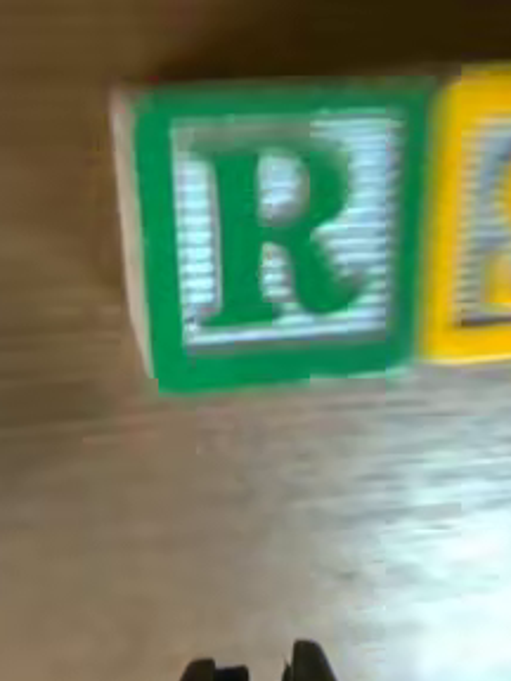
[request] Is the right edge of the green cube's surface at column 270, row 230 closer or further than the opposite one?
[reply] further
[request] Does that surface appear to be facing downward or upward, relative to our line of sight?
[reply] down
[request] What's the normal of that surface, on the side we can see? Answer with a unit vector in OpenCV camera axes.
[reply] [0.20, 0.29, -0.94]
